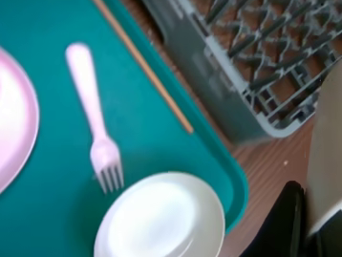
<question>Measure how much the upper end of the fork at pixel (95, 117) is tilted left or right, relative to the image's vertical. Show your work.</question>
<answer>Ends: upper (74, 43); lower (115, 190)
Result: Left by 15 degrees</answer>
